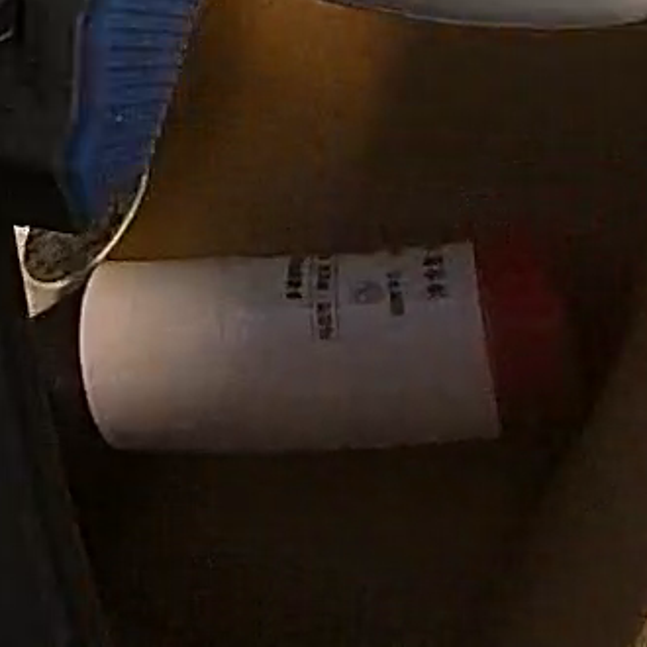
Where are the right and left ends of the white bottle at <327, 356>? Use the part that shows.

<576, 341> and <78, 346>

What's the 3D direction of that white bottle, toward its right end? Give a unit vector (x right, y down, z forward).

[0.99, -0.04, -0.13]

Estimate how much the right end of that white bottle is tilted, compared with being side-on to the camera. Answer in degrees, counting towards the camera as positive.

8

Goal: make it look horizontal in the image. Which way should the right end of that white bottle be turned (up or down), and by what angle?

Turn it down by 1 degree.

